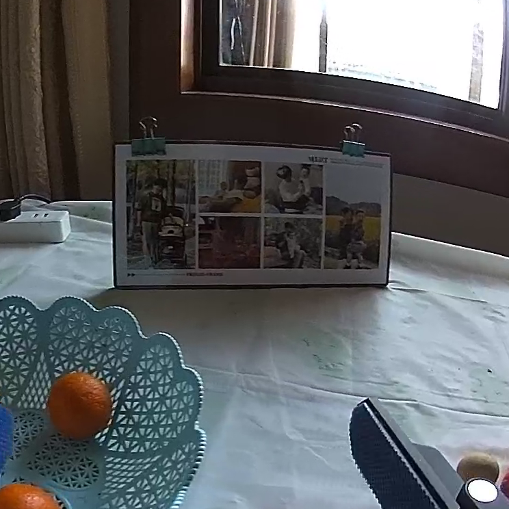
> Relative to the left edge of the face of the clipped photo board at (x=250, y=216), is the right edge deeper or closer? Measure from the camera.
Deeper.
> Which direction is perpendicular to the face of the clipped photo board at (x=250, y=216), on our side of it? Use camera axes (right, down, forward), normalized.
(0.21, 0.11, -0.97)
